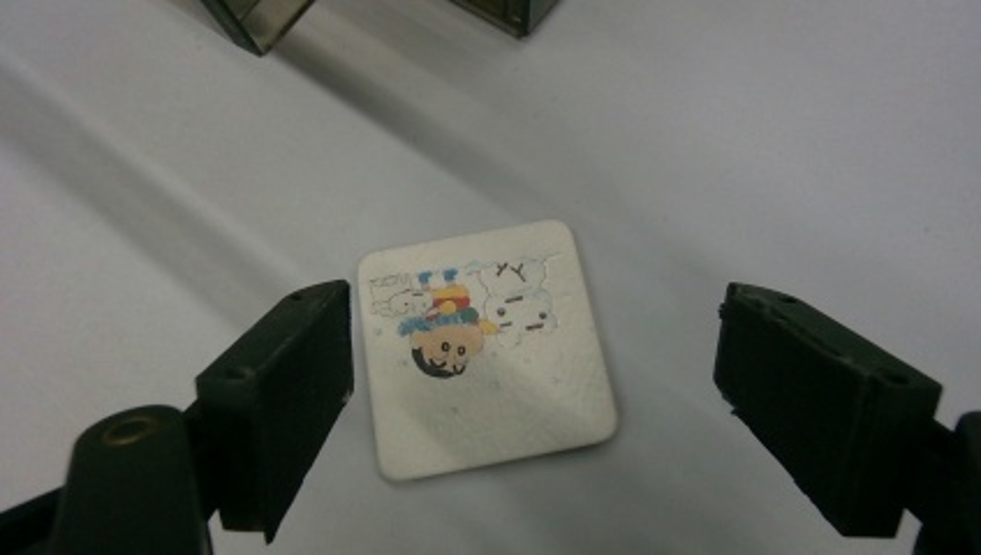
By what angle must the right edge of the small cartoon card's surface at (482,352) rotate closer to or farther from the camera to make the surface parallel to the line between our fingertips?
turn it farther from the camera by 3°
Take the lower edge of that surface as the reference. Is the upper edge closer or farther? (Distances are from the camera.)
farther
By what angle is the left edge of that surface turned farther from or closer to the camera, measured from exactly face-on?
farther by 4°
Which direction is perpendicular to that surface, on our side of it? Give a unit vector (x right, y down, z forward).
[-0.05, -0.31, -0.95]
